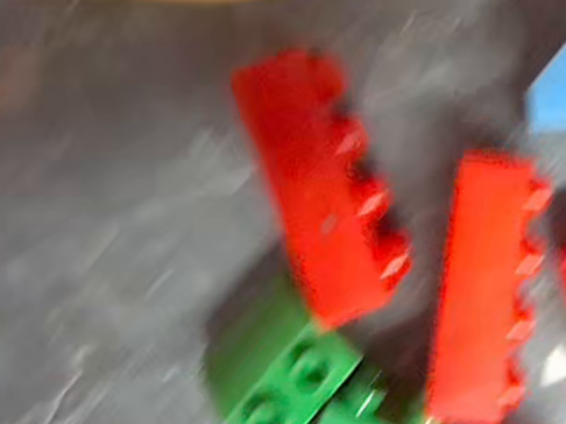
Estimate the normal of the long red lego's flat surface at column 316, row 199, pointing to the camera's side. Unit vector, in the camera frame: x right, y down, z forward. (-0.22, 0.11, -0.97)
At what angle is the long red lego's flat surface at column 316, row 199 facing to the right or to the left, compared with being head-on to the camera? left by 10 deg
